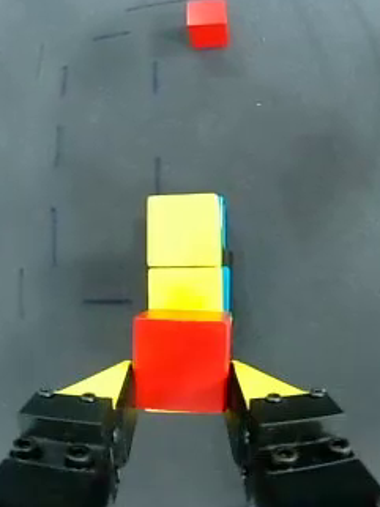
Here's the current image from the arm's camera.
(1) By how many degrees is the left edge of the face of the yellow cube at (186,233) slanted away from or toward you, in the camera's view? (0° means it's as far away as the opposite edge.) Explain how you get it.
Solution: Normal (right, down, forward): x=-0.11, y=-0.07, z=-0.99
Result: 7 deg away
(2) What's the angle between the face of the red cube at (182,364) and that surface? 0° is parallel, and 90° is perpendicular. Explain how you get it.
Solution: Normal (right, down, forward): x=-0.08, y=-0.03, z=-1.00
Other normal: x=-0.11, y=-0.07, z=-0.99
Result: 3 deg
